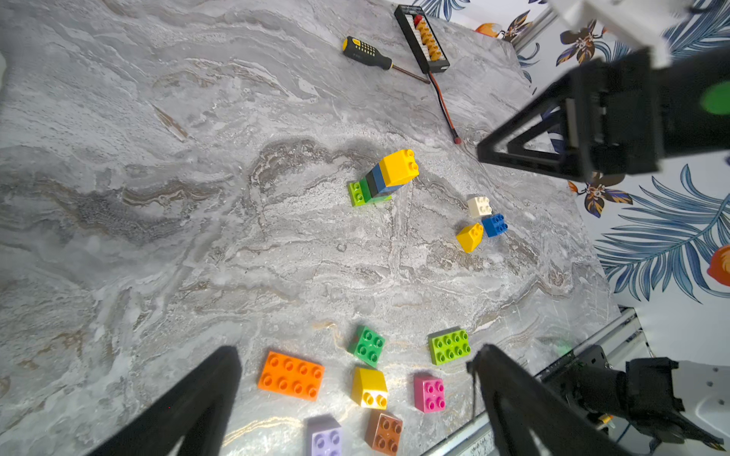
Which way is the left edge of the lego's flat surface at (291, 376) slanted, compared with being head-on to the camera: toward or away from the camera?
Toward
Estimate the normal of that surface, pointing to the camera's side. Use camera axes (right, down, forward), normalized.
(0.40, -0.26, -0.88)
